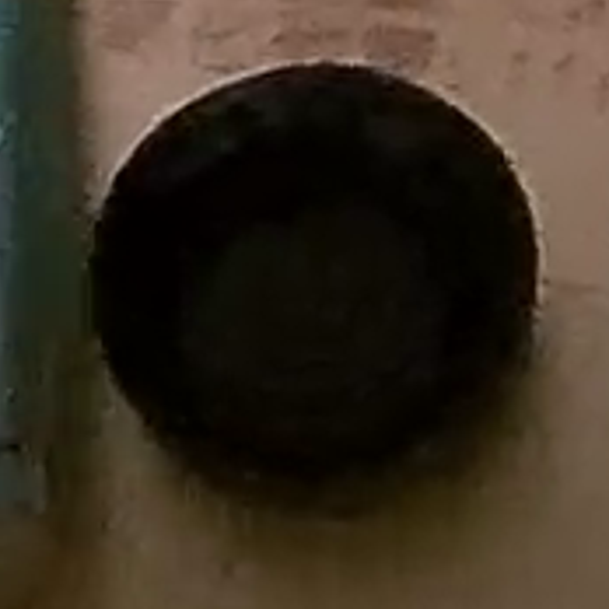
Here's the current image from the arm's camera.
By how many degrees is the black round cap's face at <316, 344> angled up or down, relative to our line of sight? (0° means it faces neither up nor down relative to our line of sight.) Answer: 4° up
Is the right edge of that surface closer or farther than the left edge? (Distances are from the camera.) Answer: closer
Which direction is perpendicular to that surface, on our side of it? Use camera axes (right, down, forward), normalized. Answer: x=-0.16, y=-0.09, z=-0.98
